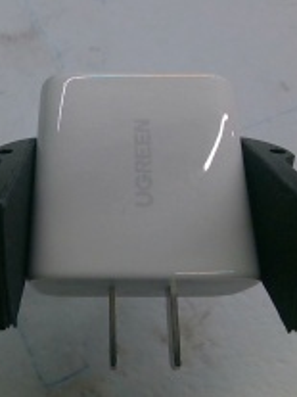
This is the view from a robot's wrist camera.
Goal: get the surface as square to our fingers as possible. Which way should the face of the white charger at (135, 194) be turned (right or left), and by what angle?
turn it 1 degree left
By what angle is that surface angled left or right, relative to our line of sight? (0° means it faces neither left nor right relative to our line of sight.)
6 degrees right
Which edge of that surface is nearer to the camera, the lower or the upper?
the lower edge
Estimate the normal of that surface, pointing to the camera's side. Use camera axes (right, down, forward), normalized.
x=0.12, y=-0.31, z=-0.94
